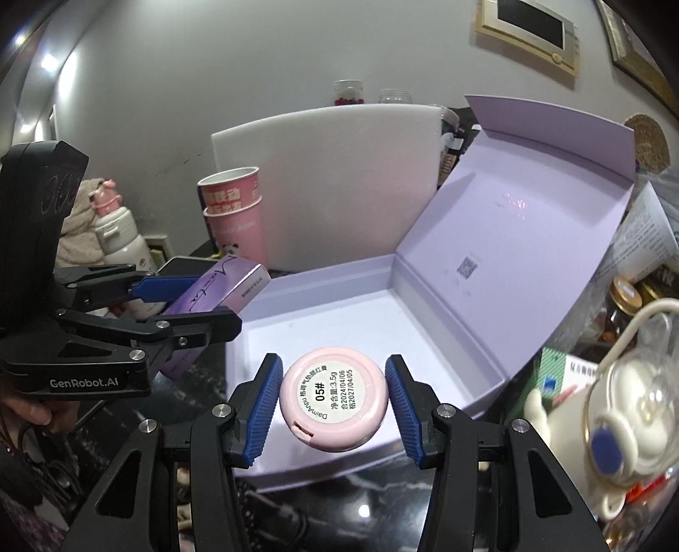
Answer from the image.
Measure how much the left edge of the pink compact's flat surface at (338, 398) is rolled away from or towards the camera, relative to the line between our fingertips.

Away by 3 deg.

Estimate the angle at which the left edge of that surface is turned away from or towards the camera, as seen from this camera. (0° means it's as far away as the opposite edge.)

Away by 3 deg.

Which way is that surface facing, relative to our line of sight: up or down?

Up.

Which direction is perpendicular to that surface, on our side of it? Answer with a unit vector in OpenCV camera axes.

(-0.04, -0.75, -0.66)

